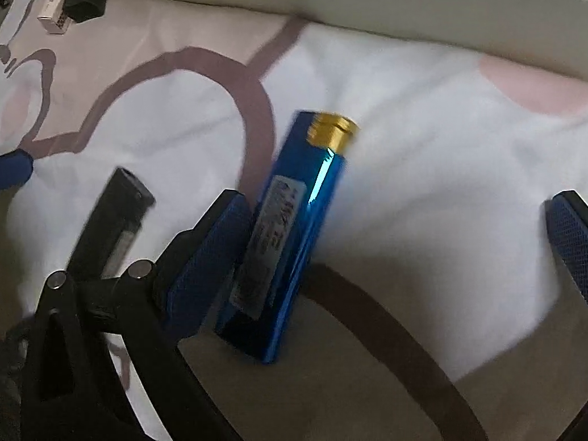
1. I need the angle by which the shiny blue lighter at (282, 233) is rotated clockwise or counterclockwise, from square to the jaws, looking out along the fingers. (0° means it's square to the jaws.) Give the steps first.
Ends: upper (330, 111); lower (242, 356)
Axis, lower to upper (right, down, forward): [0.36, -0.93, -0.04]
Fingers: [0.27, -0.58, 0.77]
Result: Clockwise by 22°.
